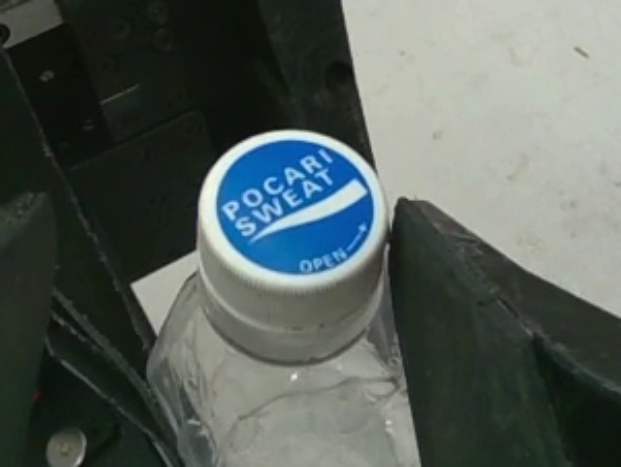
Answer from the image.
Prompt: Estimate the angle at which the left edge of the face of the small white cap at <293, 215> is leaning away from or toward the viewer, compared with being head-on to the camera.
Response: Toward by 1°

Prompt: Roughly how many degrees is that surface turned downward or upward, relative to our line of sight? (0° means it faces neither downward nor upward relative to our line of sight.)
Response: Up by 29°

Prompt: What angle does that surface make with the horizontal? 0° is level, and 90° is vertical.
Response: 22°

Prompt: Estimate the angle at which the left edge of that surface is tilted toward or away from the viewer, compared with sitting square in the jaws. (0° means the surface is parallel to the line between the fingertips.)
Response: Away by 2°

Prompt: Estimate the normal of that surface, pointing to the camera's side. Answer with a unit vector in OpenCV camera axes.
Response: [0.04, -0.47, -0.88]

